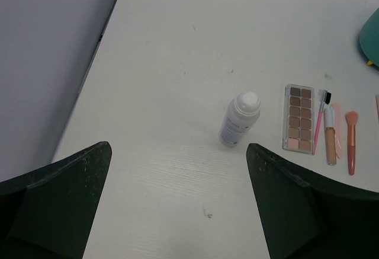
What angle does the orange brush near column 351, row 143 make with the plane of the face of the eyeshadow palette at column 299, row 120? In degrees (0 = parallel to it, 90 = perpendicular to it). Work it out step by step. Ends: upper column 352, row 111; lower column 351, row 175
Axis, lower to upper (right, down, forward): x=0.24, y=-0.92, z=0.29
Other normal: x=-0.02, y=-0.31, z=-0.95
Result: 0°
